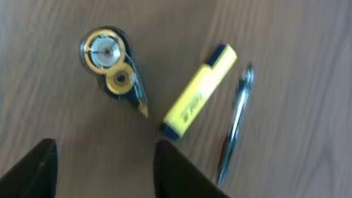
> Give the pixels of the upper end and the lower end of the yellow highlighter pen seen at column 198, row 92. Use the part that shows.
column 230, row 45 and column 167, row 136
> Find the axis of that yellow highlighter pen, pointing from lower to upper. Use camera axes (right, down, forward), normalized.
x=0.56, y=-0.79, z=0.24
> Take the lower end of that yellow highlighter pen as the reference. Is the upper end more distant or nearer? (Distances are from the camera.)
More distant.
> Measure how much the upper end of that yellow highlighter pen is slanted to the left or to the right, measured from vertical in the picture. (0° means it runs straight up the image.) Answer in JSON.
{"direction": "right", "degrees": 35}
